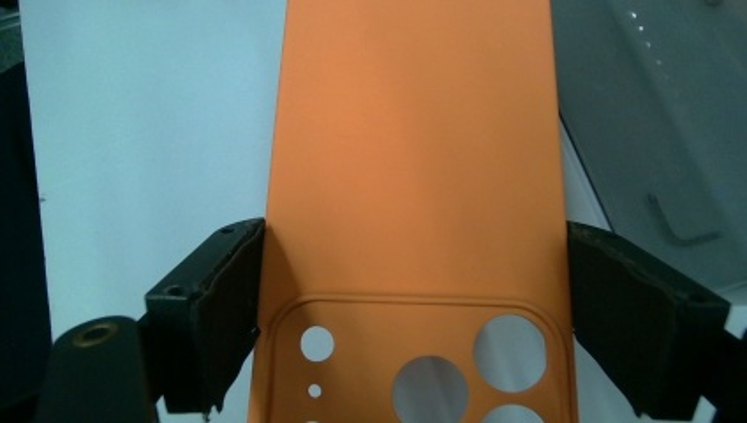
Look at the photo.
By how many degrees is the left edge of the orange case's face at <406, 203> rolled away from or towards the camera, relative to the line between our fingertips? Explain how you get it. Normal (right, down, forward): x=-0.02, y=-0.17, z=-0.98
Line between the fingertips: x=1.00, y=0.01, z=0.01
Result: away by 2°
